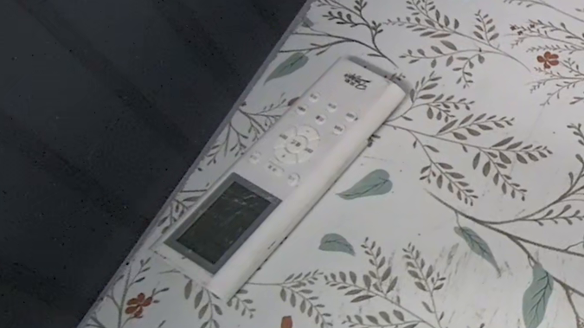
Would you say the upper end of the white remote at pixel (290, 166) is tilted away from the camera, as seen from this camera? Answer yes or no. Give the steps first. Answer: Ends: upper (377, 67); lower (191, 278)
Axis, lower to upper (right, down, forward): [0.62, -0.76, 0.21]
Result: yes
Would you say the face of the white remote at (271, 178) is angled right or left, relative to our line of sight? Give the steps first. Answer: Normal (right, down, forward): [-0.42, -0.55, -0.72]
Result: left
